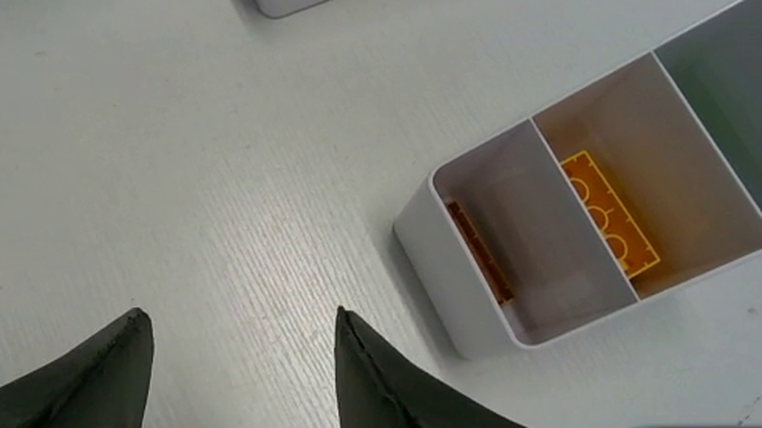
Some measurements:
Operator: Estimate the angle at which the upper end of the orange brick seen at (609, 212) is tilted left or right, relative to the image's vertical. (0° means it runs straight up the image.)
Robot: left by 32 degrees
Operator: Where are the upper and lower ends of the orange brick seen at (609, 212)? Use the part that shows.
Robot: (573, 155) and (647, 273)
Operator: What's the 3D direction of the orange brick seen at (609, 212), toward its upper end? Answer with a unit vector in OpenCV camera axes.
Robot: [-0.47, -0.86, 0.17]
